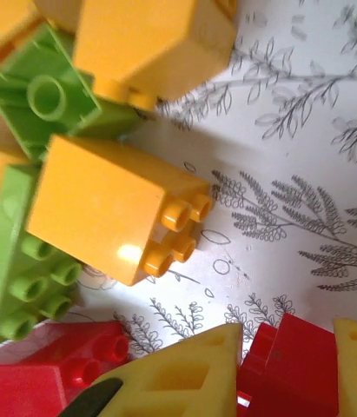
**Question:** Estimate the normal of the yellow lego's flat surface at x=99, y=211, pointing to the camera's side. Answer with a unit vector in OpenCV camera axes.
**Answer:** (-0.45, 0.11, -0.88)

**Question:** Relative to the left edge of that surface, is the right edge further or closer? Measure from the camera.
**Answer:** Closer.

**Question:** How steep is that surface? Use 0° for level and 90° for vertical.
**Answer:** 1°.

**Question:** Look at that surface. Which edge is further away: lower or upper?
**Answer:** The lower edge.

